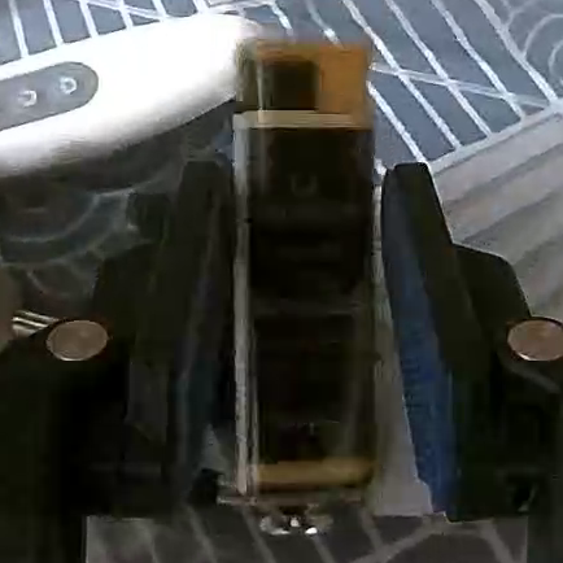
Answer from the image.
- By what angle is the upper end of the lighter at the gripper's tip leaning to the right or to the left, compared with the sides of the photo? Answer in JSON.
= {"direction": "left", "degrees": 1}
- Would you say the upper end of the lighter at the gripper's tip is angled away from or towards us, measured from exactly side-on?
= Away.
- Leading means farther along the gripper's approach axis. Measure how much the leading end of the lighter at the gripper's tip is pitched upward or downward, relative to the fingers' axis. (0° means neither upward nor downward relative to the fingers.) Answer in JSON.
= {"direction": "up", "degrees": 45}
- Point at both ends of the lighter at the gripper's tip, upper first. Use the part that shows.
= 301,39 and 308,501
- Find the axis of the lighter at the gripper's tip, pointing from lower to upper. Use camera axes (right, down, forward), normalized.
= [-0.01, -0.98, 0.17]
